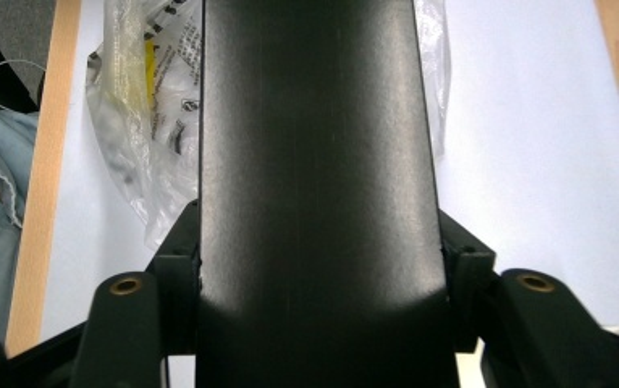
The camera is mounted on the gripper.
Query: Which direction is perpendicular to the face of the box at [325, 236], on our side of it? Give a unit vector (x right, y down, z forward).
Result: [0.10, -0.30, -0.95]
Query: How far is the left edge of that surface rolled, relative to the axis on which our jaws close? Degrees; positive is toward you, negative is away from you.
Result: 0
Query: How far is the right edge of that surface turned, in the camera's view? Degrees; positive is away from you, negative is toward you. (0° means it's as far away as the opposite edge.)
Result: 8
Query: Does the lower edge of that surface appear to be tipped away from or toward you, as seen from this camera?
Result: toward
